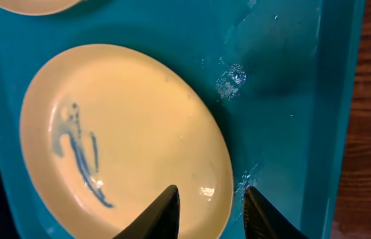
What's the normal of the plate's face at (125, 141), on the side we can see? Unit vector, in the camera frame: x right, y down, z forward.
[-0.37, 0.25, -0.89]
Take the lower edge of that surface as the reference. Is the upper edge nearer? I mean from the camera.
Yes.
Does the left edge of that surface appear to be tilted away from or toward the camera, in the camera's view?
Away.
